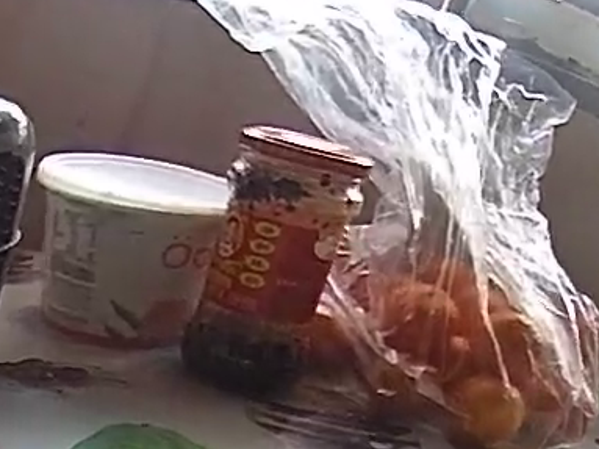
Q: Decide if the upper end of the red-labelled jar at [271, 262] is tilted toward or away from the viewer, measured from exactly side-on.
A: Toward.
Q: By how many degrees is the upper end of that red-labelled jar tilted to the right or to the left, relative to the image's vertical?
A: Right by 17 deg.
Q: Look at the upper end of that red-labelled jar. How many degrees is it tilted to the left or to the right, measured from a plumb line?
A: 0 deg.
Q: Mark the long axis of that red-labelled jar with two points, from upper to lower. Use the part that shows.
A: [313, 135] and [232, 393]
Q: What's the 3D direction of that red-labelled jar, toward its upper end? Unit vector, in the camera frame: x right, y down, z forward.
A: (0.28, -0.94, -0.19)
